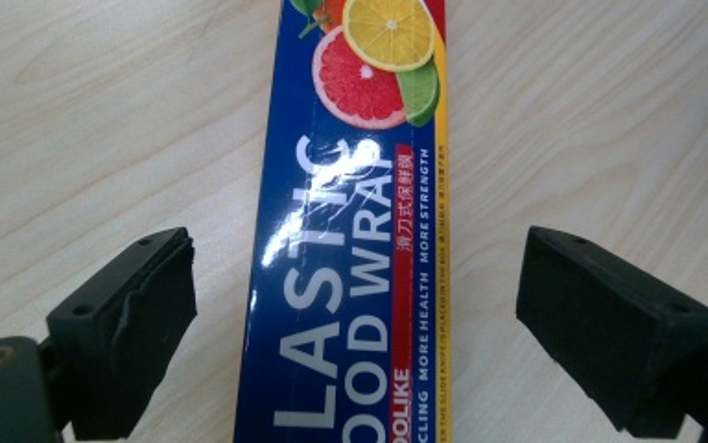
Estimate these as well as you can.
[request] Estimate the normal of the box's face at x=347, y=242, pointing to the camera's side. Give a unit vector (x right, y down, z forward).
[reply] (0.22, -0.23, -0.95)
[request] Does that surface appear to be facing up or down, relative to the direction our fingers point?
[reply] Up.
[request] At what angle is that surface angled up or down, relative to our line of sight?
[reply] 11° up.
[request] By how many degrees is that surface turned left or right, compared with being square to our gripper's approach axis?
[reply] 9° right.
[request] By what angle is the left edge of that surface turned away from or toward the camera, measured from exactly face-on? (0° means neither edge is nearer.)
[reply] 12° toward.
